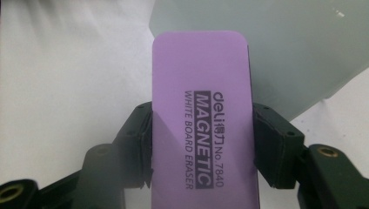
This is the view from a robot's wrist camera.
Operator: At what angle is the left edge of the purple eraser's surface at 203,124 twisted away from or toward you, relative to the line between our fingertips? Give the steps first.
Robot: Normal (right, down, forward): x=-0.06, y=-0.10, z=-0.99
Line between the fingertips: x=1.00, y=0.01, z=0.01
Result: away from me by 4°
